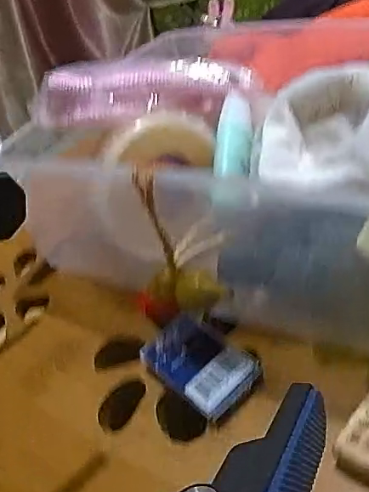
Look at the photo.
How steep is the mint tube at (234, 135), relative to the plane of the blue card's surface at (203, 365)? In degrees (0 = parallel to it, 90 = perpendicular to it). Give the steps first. Ends: upper (236, 93); lower (232, 177)
Axis, lower to upper (right, down, forward): [0.05, -0.76, 0.64]
Other normal: [-0.33, -0.78, -0.54]
Result: 13 degrees
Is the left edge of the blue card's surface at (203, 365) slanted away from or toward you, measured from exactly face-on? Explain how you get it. Normal (right, down, forward): [-0.33, -0.78, -0.54]
Result: away
